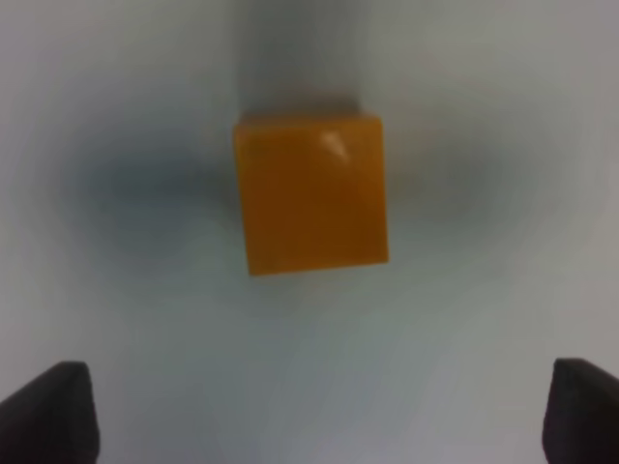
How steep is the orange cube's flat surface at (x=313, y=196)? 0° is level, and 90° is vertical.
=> 2°
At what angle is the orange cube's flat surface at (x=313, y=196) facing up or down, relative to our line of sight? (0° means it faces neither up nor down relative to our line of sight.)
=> 11° down
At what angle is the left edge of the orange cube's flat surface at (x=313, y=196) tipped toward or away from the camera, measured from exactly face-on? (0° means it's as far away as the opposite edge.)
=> 4° toward the camera
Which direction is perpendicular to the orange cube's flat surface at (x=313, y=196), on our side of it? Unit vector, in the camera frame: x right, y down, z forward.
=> (0.06, 0.24, -0.97)
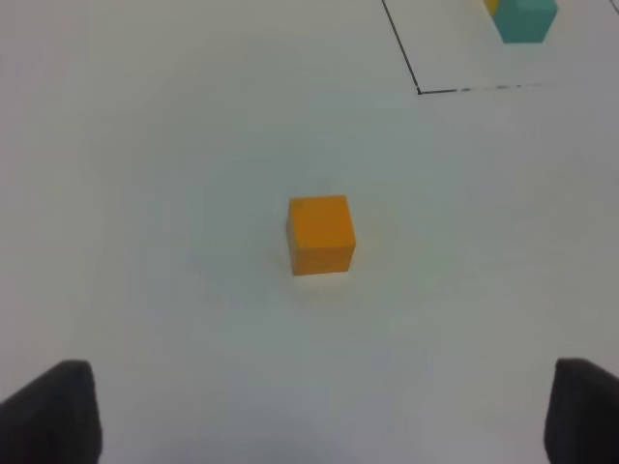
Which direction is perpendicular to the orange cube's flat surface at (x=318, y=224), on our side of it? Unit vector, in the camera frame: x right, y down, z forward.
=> (0.04, -0.50, -0.86)
